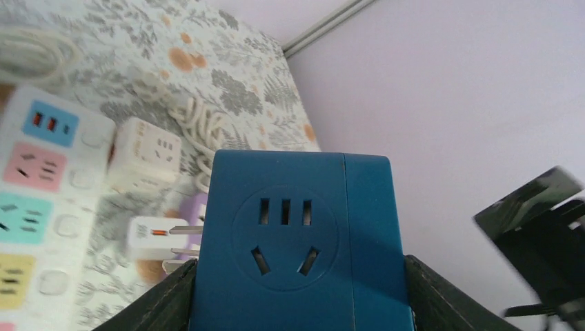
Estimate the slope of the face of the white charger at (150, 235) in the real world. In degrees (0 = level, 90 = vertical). 21°
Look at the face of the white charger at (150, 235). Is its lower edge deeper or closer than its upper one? closer
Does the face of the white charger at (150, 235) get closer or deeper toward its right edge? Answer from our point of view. deeper
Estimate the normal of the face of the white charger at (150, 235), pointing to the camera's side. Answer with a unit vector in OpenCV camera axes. x=0.55, y=-0.34, z=-0.76
